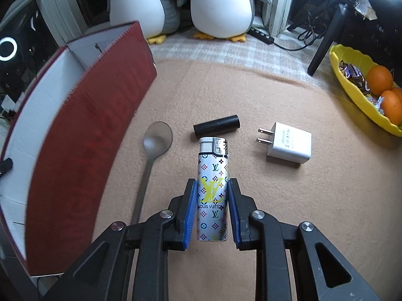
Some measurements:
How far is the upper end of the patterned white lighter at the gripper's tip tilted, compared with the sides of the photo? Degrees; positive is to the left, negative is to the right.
-2
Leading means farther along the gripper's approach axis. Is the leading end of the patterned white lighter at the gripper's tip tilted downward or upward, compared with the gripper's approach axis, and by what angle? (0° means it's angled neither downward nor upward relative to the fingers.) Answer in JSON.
{"direction": "up", "degrees": 57}
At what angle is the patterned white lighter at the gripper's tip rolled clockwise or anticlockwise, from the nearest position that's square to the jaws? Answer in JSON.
{"direction": "clockwise", "degrees": 2}
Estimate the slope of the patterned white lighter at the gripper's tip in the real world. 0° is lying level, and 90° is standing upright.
7°
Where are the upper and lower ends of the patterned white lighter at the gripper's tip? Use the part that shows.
214,137 and 210,241
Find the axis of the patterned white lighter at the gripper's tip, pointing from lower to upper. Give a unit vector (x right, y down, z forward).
x=0.06, y=-0.96, z=0.26
